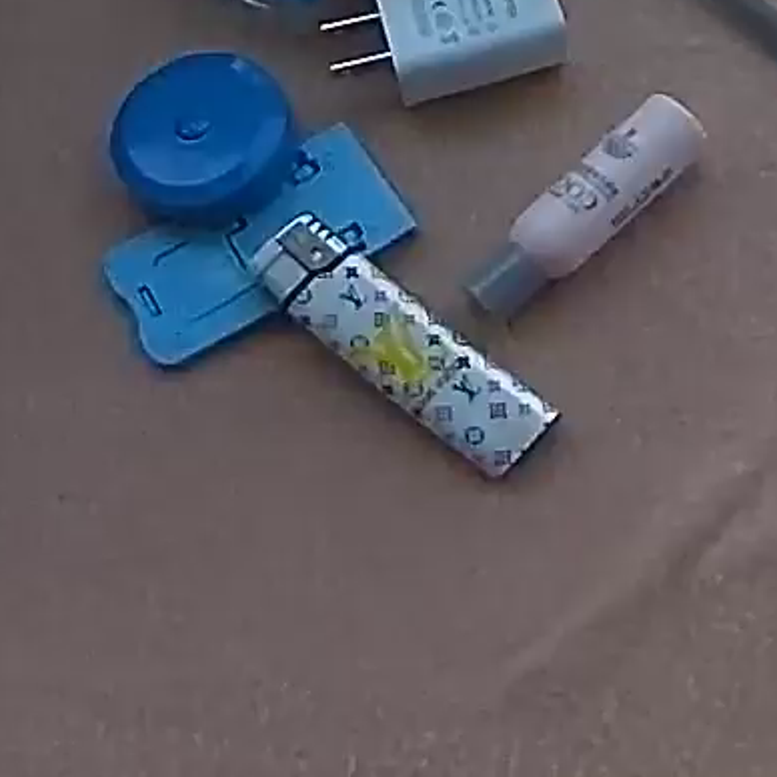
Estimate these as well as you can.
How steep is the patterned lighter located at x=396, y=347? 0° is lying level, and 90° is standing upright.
5 degrees
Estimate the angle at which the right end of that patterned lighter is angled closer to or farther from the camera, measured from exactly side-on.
Closer by 7 degrees
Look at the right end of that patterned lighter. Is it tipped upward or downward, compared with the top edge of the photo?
Down
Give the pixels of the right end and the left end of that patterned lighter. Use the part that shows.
x=529, y=448 and x=268, y=239
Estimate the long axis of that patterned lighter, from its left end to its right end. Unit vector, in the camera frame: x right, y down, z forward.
[0.75, 0.66, -0.10]
